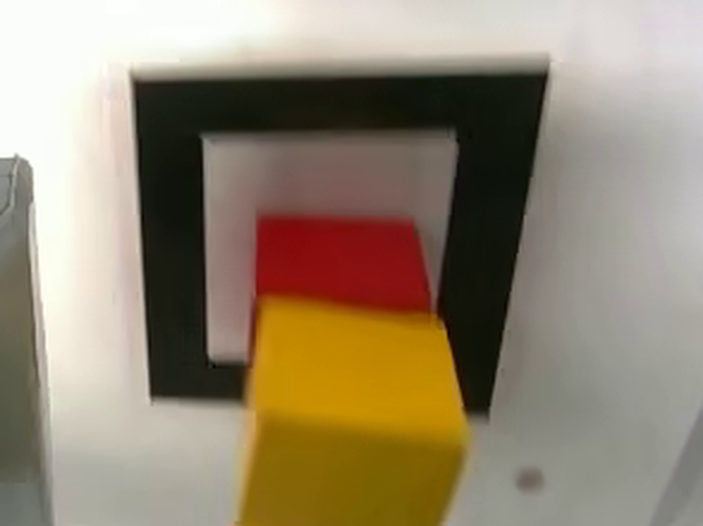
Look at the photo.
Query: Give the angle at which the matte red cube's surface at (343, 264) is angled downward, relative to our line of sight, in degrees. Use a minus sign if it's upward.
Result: -57
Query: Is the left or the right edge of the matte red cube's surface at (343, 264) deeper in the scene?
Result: Right
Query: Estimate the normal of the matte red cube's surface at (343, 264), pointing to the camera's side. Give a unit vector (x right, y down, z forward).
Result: (0.13, -0.83, -0.53)
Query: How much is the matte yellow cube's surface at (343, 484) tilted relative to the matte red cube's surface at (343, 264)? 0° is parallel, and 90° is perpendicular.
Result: 86°
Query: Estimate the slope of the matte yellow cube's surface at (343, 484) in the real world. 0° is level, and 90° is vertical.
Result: 3°
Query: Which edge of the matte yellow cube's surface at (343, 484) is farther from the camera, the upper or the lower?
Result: Lower
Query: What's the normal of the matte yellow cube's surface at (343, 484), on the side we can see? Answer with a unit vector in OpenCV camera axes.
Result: (0.07, 0.48, -0.87)
